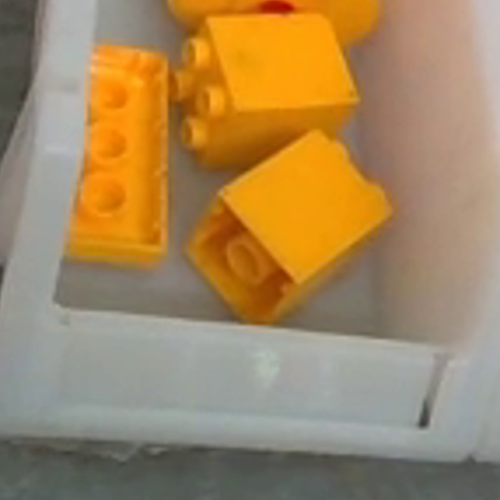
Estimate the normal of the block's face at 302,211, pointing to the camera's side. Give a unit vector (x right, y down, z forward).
[0.32, -0.44, -0.84]
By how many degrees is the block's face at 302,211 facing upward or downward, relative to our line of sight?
up by 30°
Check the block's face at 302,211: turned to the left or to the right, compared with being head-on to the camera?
right
